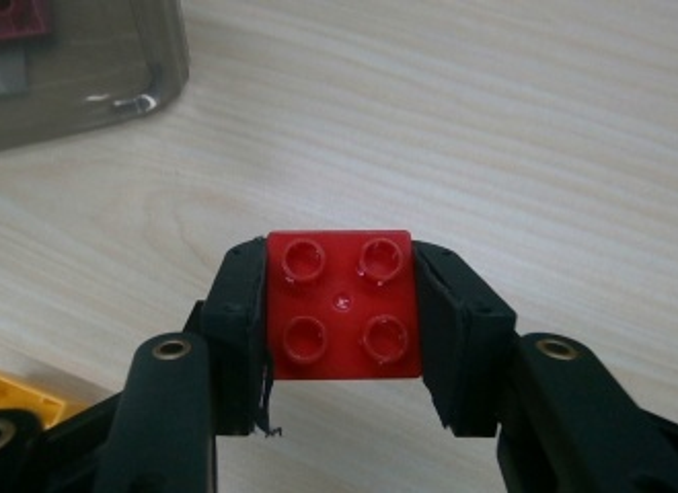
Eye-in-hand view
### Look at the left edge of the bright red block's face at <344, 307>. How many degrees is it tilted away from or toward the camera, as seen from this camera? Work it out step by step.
Normal (right, down, forward): [0.10, -0.32, -0.94]
Result: toward by 7°

